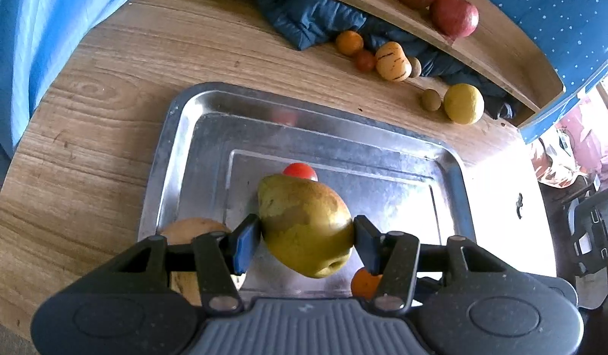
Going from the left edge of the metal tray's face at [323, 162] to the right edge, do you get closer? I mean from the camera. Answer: No.
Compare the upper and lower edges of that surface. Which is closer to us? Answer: Lower.
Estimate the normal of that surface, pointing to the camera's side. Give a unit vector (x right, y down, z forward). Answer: x=0.36, y=-0.37, z=-0.86
